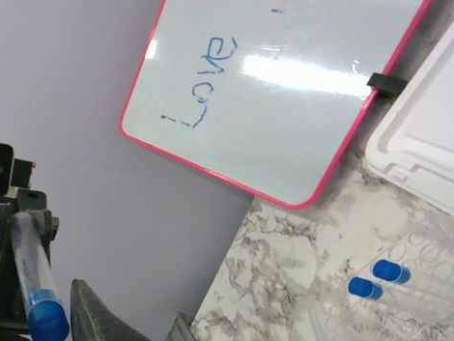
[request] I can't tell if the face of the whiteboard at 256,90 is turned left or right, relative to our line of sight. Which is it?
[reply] left
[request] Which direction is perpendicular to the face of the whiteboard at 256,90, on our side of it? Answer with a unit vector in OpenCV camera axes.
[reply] [-0.38, -0.07, -0.92]
